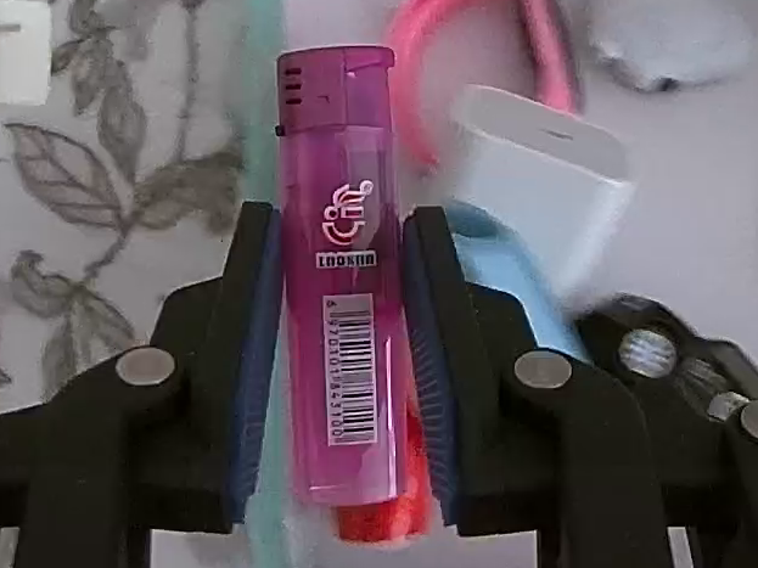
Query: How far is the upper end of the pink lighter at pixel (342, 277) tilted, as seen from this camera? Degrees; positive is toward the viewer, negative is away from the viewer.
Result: 1
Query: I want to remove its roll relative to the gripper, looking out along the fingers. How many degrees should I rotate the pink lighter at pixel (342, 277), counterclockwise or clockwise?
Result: Turn it 4 degrees CW
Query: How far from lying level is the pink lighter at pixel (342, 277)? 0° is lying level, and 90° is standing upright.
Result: 6 degrees
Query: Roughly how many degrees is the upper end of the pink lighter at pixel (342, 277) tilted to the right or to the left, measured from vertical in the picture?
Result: 3 degrees left
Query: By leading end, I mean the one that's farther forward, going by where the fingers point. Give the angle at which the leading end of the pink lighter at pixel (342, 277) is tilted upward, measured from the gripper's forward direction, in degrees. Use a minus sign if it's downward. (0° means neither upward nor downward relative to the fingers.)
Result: 57
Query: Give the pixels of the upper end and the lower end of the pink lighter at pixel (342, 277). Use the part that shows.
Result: (331, 47) and (354, 504)
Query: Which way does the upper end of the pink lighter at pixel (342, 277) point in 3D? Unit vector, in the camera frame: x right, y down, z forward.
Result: (-0.06, -1.00, -0.03)
